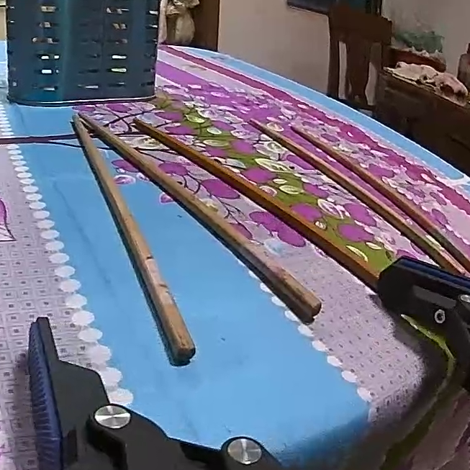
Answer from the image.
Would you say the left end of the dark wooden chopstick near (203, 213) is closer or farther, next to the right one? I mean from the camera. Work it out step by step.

Ends: left (81, 117); right (315, 316)
Axis, right to left (right, down, forward): [-0.63, -0.51, 0.59]
Result: Farther

